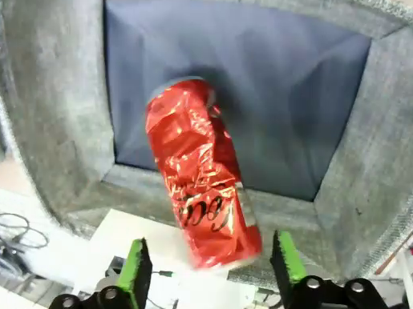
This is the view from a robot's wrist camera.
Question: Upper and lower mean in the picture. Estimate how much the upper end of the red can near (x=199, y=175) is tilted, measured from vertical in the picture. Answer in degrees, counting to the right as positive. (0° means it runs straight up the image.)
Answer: -18

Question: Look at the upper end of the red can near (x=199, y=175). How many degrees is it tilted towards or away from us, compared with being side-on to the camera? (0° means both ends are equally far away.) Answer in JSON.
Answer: {"direction": "towards", "degrees": 4}

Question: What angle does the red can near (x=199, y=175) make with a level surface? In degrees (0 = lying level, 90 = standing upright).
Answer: 27°.

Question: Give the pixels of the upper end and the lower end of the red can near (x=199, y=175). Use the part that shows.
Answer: (x=170, y=84) and (x=228, y=266)

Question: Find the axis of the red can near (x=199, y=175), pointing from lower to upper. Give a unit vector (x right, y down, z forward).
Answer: [-0.30, -0.95, 0.00]

